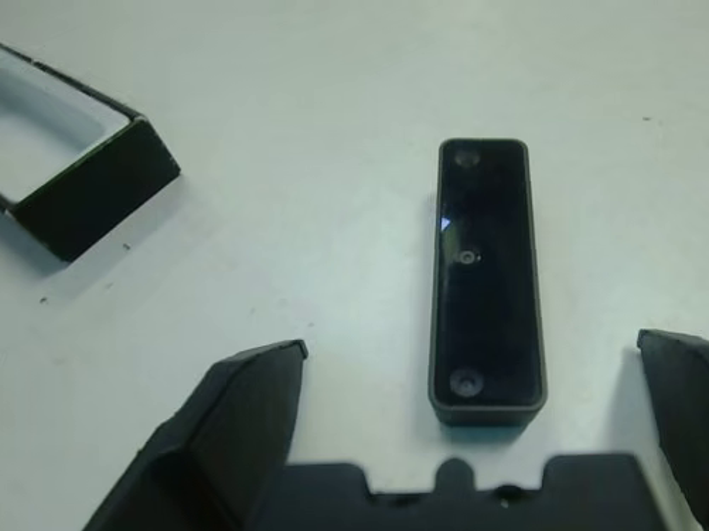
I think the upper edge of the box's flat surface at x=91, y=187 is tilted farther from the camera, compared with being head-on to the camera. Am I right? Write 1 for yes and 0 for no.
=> 0
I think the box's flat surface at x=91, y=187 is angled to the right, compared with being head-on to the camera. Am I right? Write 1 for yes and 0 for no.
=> 1
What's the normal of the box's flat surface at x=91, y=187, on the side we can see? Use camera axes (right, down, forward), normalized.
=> (0.73, 0.42, -0.54)
